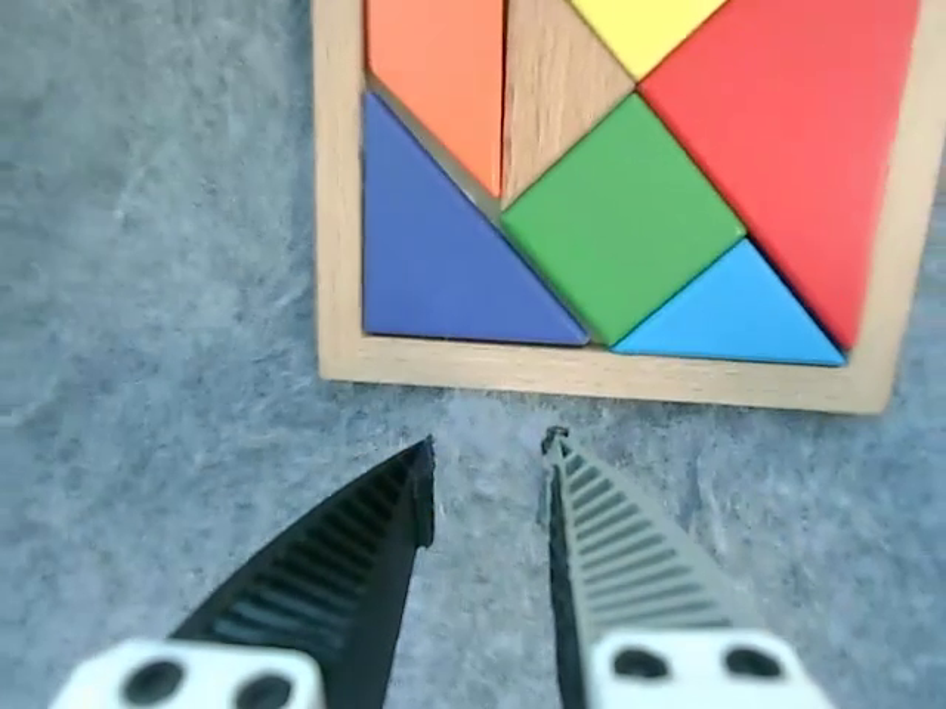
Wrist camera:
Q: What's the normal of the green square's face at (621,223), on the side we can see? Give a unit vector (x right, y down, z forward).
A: [-0.07, 0.25, -0.97]
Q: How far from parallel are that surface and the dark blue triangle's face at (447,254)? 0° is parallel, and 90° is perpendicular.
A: 1°.
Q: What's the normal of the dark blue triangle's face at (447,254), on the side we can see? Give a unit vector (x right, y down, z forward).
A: [-0.08, 0.26, -0.96]
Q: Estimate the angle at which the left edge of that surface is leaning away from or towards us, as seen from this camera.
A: Away from us by 7°.
